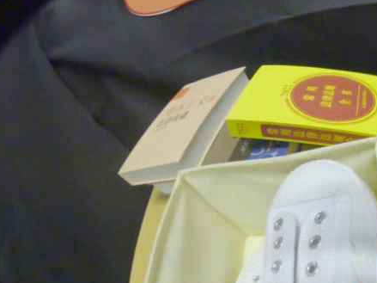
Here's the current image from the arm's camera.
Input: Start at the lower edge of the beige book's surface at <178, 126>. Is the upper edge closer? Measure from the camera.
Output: Nope.
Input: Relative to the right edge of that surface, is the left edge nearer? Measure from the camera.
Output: Nope.
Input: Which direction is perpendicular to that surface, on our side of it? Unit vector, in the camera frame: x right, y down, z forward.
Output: (-0.56, -0.69, -0.47)
